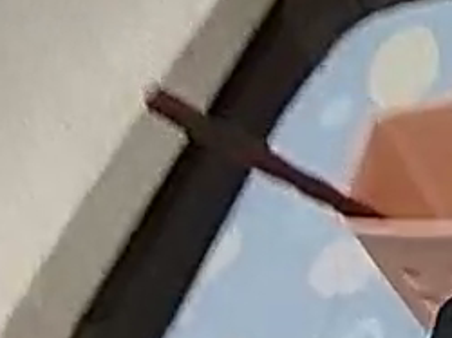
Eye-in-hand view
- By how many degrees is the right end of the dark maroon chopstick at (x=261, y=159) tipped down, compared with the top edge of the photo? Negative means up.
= 29
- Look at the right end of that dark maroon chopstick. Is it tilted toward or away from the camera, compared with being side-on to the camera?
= Away.
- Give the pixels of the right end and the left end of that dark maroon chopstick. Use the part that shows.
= (x=380, y=222) and (x=144, y=92)
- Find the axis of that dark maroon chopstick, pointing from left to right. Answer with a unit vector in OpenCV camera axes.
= x=0.81, y=0.42, z=0.40
